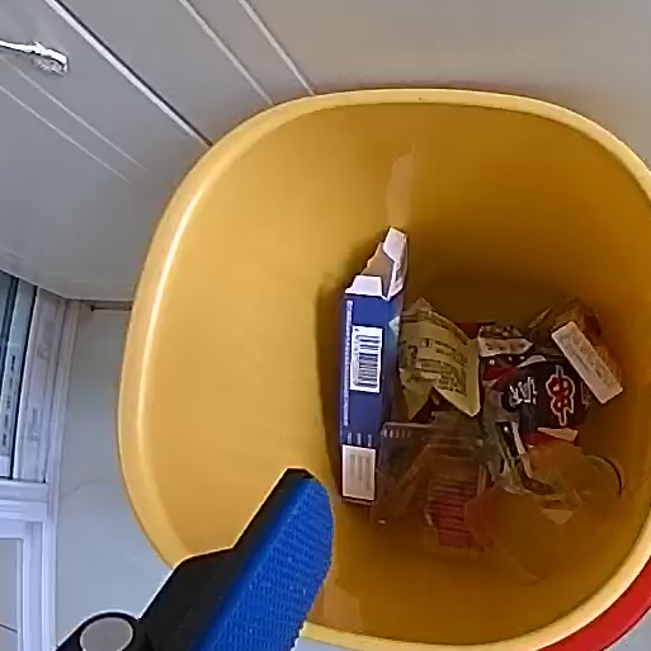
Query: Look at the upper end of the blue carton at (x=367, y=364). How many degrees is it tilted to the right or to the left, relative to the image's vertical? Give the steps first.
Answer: Ends: upper (x=387, y=227); lower (x=352, y=502)
Result: 7° to the right
